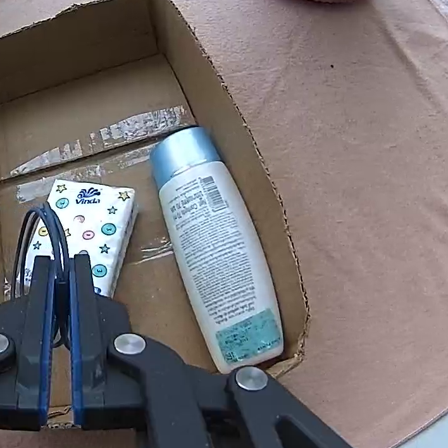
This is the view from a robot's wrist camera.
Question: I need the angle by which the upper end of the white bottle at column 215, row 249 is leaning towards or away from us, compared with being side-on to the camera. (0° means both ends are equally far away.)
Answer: Away from us by 18°.

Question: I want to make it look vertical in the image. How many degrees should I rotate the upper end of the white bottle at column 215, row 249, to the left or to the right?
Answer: Turn it to the right by 18°.

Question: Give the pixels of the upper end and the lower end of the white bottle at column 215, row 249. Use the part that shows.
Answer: column 173, row 134 and column 250, row 366

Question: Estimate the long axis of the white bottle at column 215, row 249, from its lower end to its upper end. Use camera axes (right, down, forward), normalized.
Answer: [-0.34, -0.88, 0.33]

